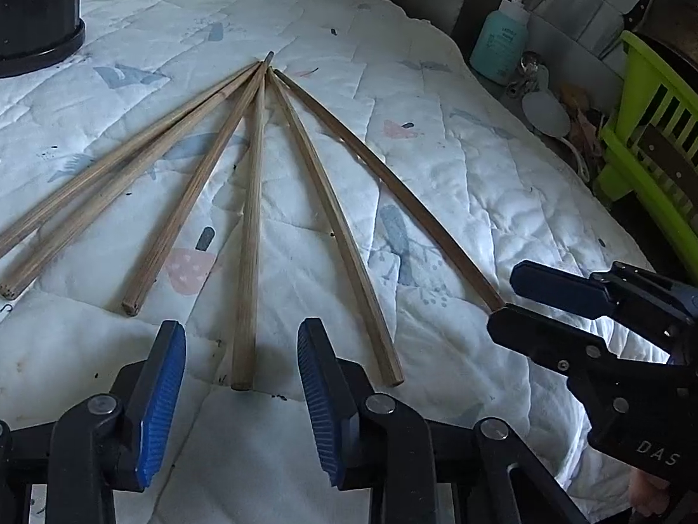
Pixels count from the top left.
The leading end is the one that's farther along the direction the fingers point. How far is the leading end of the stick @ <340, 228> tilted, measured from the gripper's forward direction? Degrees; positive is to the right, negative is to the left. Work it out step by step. Ends: upper <273, 75>; lower <395, 385>
Axis, lower to upper (right, down, forward): (-0.31, -0.80, 0.51)
Fingers: (-0.27, -0.35, 0.90)
Result: -10
